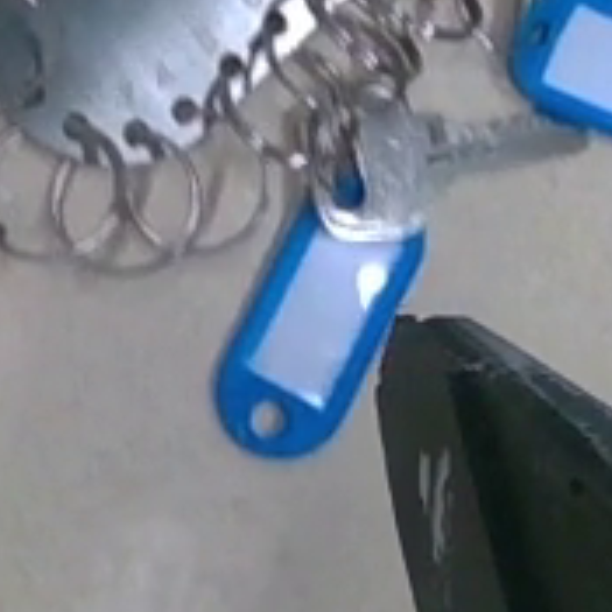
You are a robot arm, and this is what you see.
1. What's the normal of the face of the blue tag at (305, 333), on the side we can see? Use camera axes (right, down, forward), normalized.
(0.29, 0.12, -0.95)
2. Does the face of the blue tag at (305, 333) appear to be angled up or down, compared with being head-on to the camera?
Down.
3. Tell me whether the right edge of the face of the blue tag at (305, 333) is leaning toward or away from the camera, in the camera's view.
Away.
